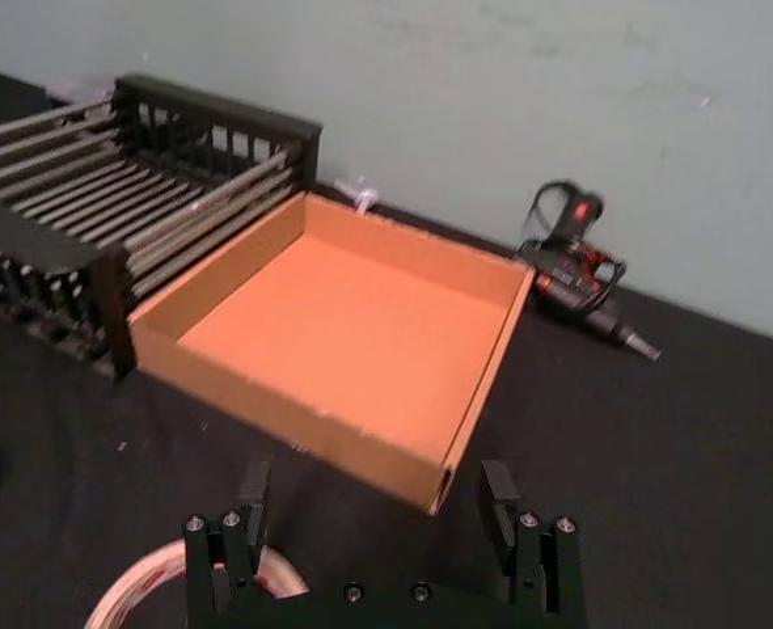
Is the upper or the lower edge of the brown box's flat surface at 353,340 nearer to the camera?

lower

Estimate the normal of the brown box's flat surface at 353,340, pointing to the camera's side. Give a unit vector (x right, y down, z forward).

x=0.13, y=-0.77, z=-0.62

